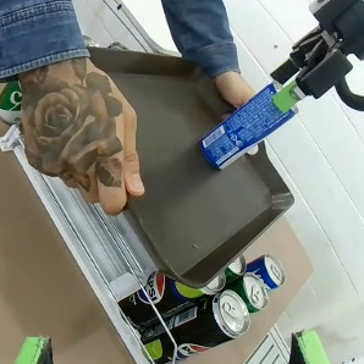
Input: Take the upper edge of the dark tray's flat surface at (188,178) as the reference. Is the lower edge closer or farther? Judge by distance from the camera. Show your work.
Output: Normal (right, down, forward): (0.70, -0.51, -0.50)
Result: closer
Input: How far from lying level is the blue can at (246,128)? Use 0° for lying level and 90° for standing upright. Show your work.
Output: Ends: right (286,97); left (206,158)
Axis, left to right (right, down, forward): (0.72, -0.52, -0.46)
Up: (0.69, -0.51, -0.51)
Result: 87 degrees
